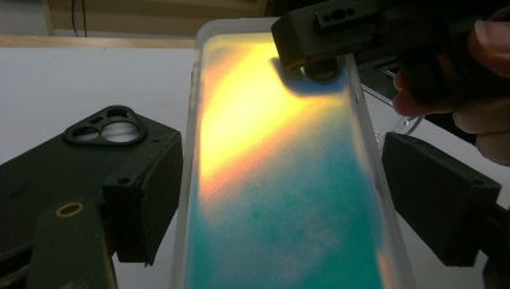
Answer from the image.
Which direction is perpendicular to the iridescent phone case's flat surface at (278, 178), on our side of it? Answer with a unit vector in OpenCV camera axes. x=-0.01, y=-0.44, z=-0.90
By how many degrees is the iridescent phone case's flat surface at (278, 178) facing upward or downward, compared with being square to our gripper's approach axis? 44° upward
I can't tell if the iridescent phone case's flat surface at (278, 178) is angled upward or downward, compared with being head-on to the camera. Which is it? upward
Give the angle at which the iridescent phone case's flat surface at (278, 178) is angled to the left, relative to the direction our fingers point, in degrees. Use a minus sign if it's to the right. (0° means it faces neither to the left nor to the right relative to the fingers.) 1
